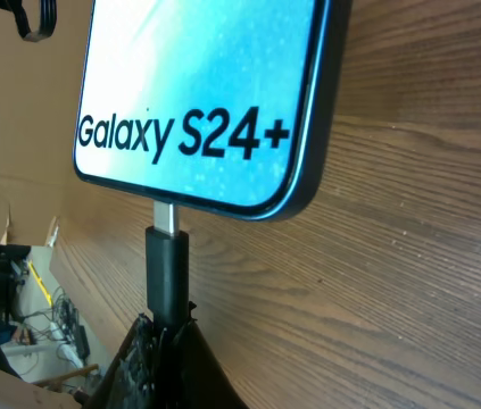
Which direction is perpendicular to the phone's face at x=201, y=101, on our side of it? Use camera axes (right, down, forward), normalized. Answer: x=-0.59, y=-0.09, z=-0.80
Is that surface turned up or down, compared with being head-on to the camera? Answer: Up.
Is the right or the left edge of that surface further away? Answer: Left.
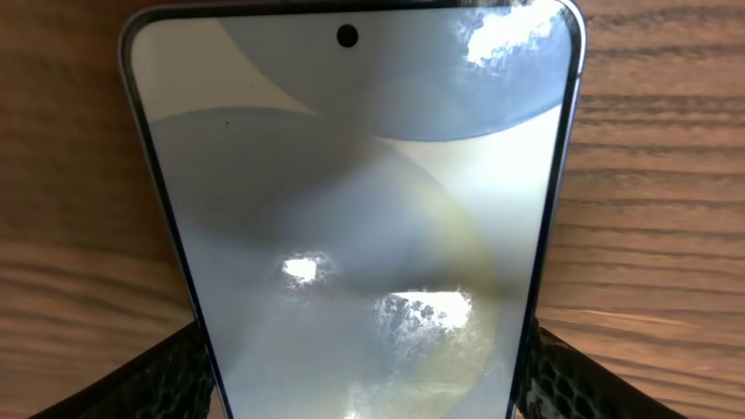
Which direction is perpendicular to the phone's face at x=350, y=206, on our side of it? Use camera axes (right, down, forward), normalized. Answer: x=-0.01, y=0.43, z=-0.90
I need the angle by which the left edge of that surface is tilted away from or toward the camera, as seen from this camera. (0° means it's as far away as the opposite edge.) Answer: 4 deg away.
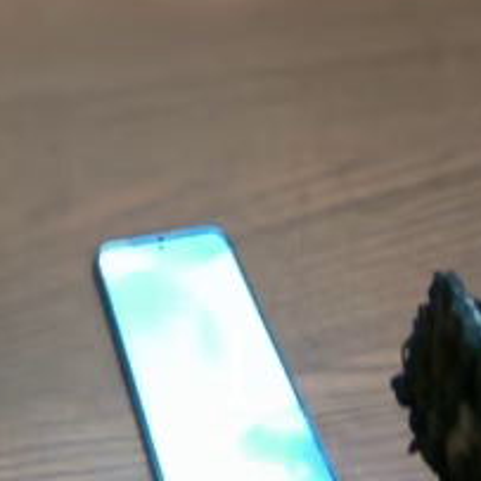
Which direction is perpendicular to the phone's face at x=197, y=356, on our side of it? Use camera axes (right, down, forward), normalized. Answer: x=0.17, y=-0.58, z=-0.80
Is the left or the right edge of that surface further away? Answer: Right.
